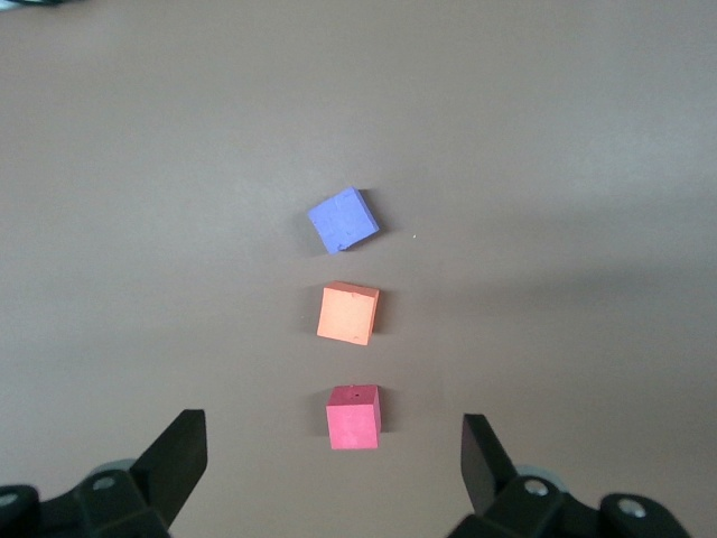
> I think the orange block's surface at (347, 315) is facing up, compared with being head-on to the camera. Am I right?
No.
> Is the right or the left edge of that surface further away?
The left edge.
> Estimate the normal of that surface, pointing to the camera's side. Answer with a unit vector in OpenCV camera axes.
[-0.12, 0.14, -0.98]
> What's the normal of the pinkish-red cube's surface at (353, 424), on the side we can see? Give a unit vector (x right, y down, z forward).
[-0.13, 0.16, -0.98]
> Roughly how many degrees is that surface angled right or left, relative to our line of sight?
9 degrees left.
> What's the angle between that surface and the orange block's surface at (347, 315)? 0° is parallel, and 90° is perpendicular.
1 degree.
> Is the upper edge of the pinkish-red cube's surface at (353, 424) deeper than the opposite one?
No.
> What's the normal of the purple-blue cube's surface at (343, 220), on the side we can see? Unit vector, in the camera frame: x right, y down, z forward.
[-0.06, 0.16, -0.98]
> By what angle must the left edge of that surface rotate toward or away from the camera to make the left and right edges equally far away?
Turn it 6 degrees toward the camera.
